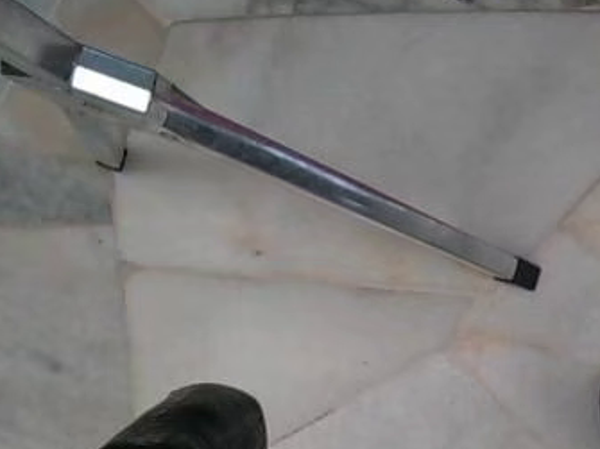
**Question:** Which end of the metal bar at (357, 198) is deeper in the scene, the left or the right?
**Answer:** the right end

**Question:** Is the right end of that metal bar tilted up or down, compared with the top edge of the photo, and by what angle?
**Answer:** down by 25 degrees

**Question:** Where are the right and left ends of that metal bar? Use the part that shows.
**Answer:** (536, 282) and (156, 104)

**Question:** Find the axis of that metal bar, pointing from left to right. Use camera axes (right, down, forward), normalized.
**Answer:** [0.78, 0.30, 0.54]

